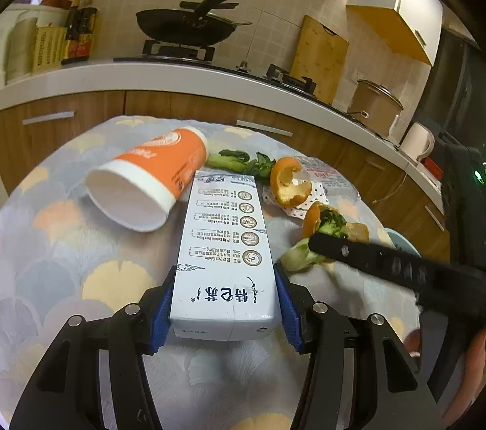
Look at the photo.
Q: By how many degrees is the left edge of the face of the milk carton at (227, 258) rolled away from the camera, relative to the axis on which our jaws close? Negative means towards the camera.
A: -5
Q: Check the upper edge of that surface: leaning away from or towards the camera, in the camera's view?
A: Away.
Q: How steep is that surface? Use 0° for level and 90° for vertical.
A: 11°.
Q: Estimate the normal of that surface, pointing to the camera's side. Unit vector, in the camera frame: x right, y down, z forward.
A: [0.16, -0.74, -0.66]
